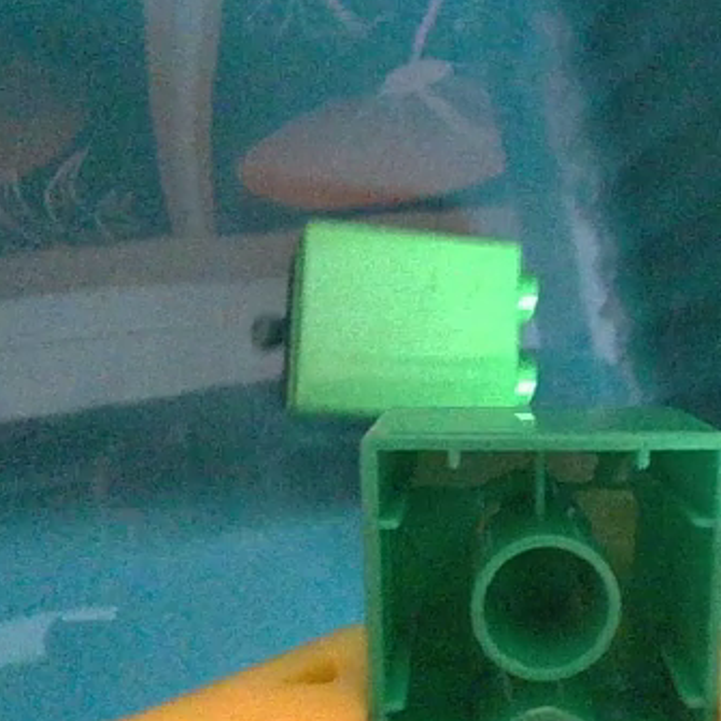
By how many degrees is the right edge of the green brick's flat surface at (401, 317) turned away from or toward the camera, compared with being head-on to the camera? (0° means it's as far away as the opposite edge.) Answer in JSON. {"direction": "away", "degrees": 12}
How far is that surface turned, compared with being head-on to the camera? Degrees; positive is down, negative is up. -9
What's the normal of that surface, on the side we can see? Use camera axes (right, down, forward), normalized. (0.16, -0.10, -0.98)
